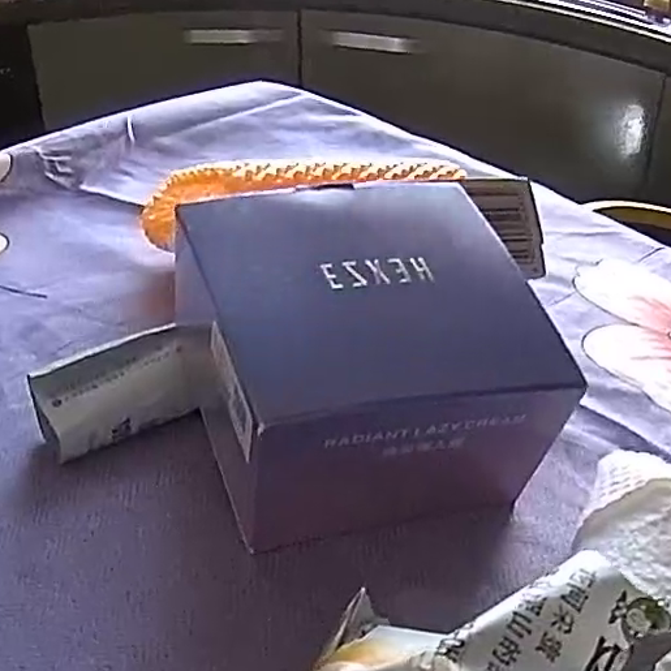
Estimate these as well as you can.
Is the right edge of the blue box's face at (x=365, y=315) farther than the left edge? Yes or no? Yes.
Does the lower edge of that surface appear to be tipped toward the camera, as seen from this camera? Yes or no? Yes.
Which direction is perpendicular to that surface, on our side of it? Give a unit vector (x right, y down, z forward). [0.14, -0.68, -0.72]
